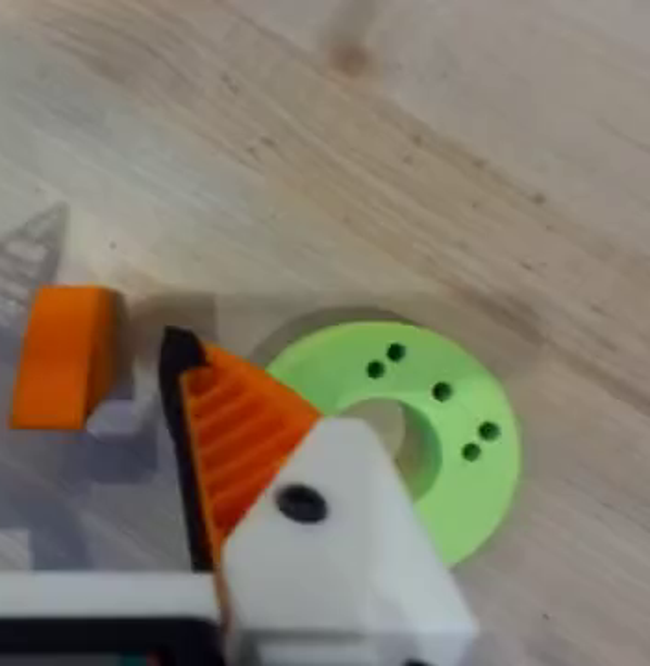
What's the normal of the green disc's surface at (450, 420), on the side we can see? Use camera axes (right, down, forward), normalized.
[0.21, 0.02, -0.98]

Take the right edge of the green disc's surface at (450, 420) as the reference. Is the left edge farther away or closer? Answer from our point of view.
Closer.

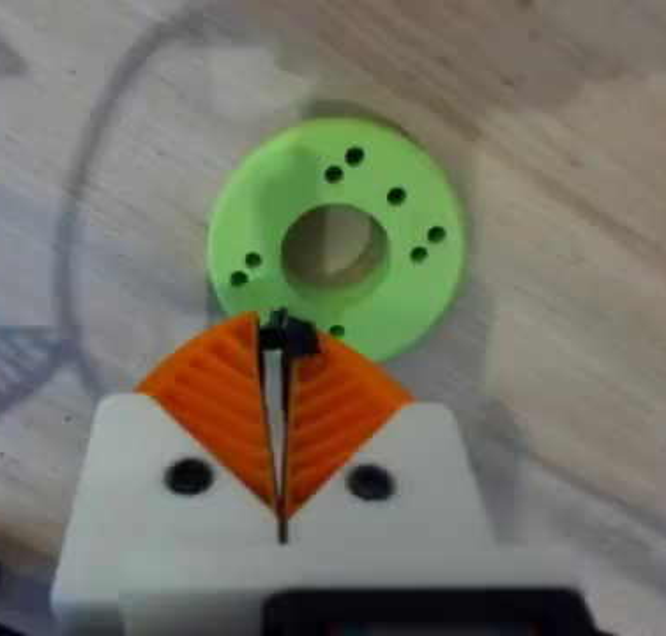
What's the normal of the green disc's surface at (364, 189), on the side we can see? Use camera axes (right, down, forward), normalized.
[0.04, 0.42, -0.91]

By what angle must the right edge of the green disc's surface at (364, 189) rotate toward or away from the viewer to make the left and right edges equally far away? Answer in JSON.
{"turn": "toward", "degrees": 5}

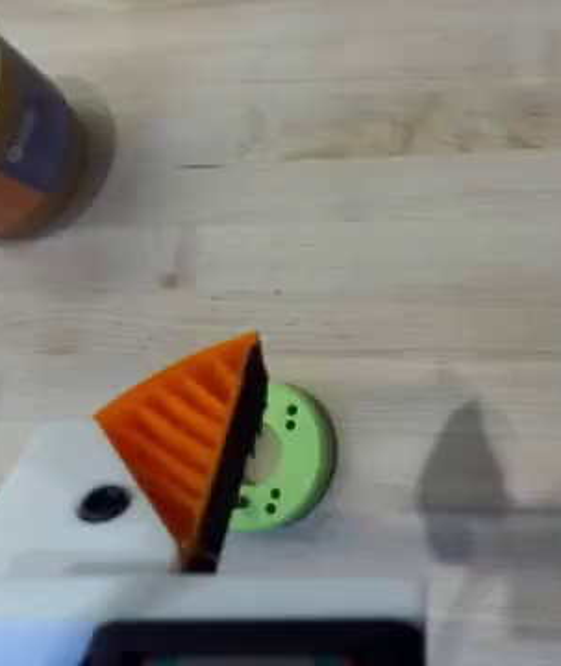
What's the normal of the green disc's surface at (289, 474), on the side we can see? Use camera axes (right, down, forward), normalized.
[-0.39, -0.23, -0.89]

